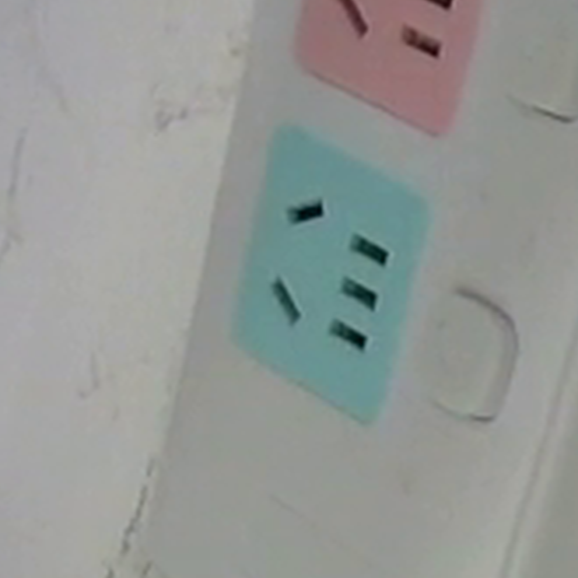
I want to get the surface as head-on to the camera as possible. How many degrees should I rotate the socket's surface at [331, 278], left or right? turn it 54° right
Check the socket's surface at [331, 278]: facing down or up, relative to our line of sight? up
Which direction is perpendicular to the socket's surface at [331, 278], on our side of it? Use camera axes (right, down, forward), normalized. [-0.81, -0.10, -0.57]
